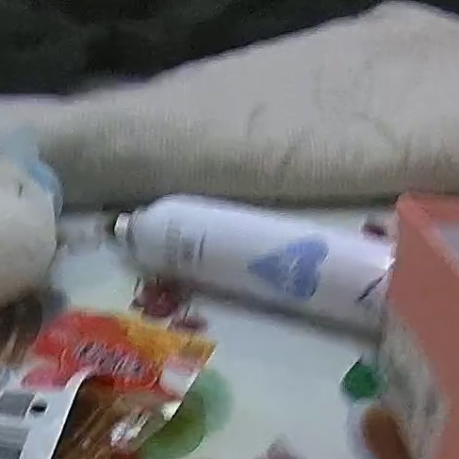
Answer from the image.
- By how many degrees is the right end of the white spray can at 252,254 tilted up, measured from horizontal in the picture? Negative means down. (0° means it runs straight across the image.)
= -14
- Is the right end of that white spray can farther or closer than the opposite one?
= closer
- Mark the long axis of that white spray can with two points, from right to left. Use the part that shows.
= 388,294 and 114,224
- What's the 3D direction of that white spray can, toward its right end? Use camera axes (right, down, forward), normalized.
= [0.91, 0.19, -0.37]
